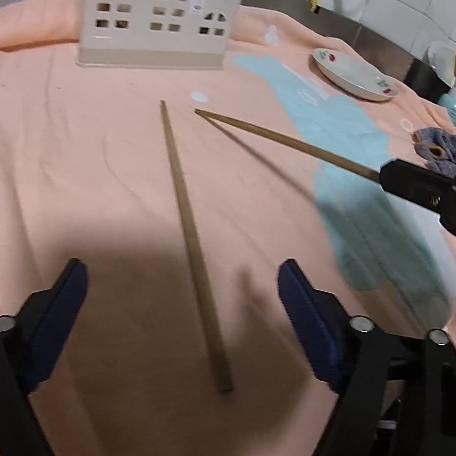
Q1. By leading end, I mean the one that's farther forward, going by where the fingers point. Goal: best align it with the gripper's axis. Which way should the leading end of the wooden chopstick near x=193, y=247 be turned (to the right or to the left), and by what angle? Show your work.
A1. Ends: upper x=161, y=100; lower x=225, y=392
Axis, lower to upper (right, down, forward): [-0.26, -0.80, 0.54]
Fingers: [-0.15, -0.40, 0.90]
Result: turn it 11° right

